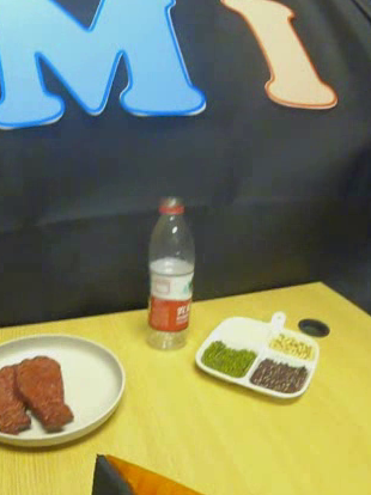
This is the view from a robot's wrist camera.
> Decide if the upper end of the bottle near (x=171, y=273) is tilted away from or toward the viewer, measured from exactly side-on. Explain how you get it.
Ends: upper (x=170, y=197); lower (x=166, y=349)
Axis, lower to upper (right, down, forward): [0.02, -0.99, -0.13]
Result: toward
